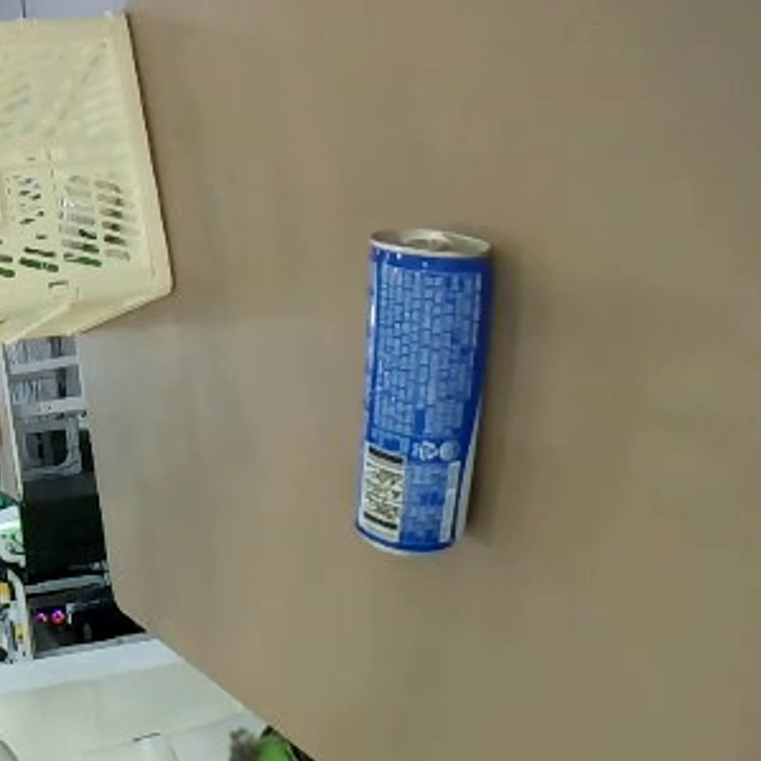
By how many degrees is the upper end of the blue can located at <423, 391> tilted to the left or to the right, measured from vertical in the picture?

5 degrees to the right

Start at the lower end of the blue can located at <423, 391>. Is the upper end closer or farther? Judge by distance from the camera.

Closer

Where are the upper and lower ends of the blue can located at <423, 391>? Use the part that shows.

<432, 229> and <406, 552>

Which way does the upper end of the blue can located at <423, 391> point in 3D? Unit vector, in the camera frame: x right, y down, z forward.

x=0.07, y=-0.96, z=-0.28

